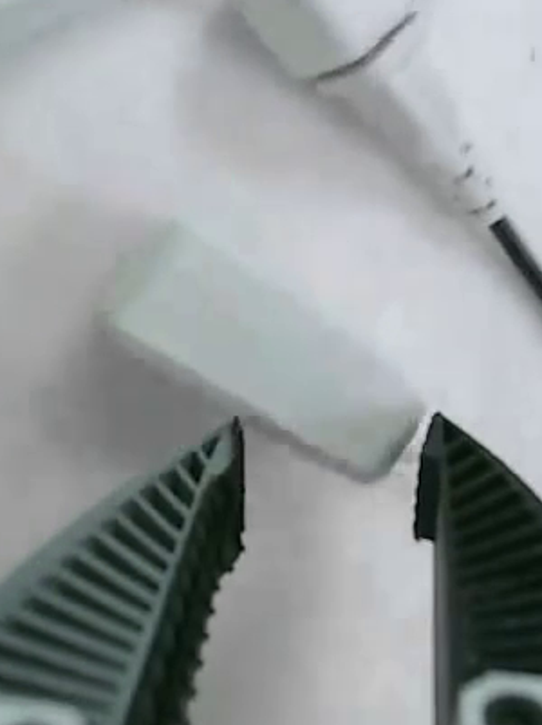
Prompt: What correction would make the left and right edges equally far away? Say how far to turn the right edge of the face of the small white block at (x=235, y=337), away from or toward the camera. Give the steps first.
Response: Normal (right, down, forward): [0.11, -0.02, -0.99]
Result: turn it toward the camera by 4°

